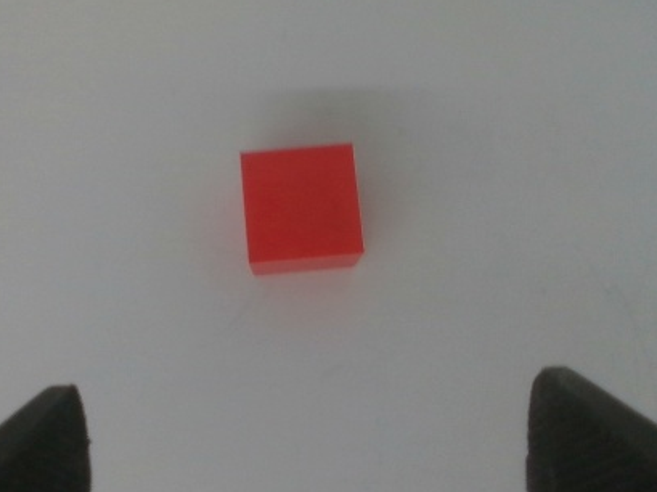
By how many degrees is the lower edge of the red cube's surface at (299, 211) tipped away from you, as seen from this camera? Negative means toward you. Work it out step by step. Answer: Normal (right, down, forward): x=0.06, y=-0.18, z=-0.98
Result: -13
